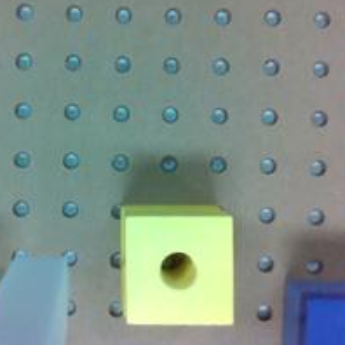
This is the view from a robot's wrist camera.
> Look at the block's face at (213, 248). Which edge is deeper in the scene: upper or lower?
lower
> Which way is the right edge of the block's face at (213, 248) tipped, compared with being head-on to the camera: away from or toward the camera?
away
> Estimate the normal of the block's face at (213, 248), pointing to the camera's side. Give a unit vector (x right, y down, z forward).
[0.16, 0.10, -0.98]
